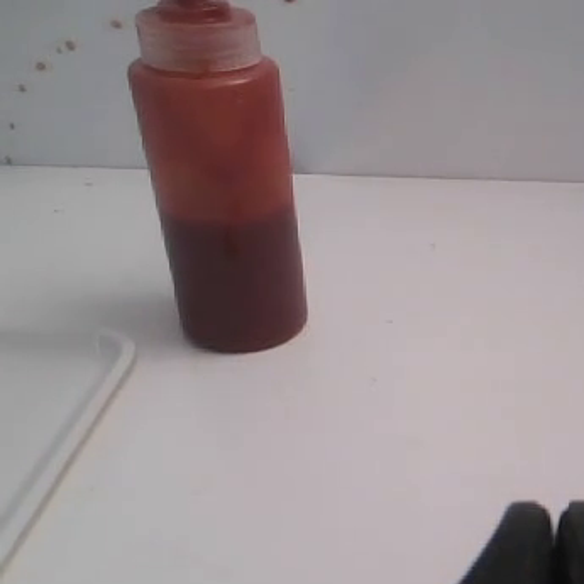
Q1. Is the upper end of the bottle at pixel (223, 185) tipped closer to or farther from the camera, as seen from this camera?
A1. Closer.

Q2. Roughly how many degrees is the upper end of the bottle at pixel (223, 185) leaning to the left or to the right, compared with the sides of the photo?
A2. Left by 10 deg.

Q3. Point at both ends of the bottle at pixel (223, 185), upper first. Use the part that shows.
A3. (189, 0) and (254, 351)

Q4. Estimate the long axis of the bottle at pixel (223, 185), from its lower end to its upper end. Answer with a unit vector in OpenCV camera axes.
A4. x=-0.11, y=-0.89, z=-0.45

